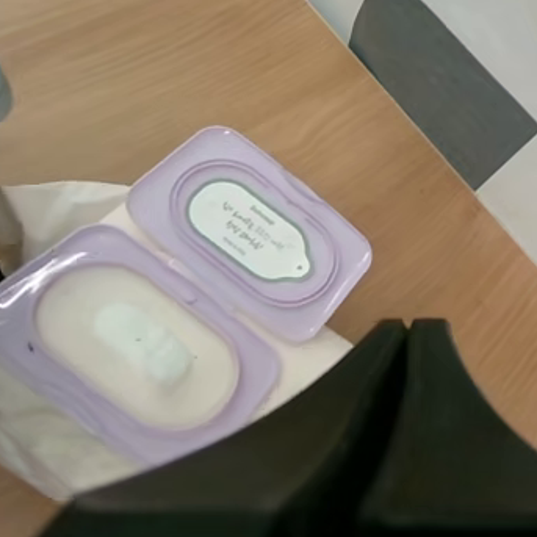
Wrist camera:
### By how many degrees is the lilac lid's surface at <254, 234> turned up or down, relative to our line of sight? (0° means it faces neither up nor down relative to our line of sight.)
Up by 19 degrees

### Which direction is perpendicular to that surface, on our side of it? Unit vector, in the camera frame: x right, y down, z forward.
(0.21, -0.27, -0.94)

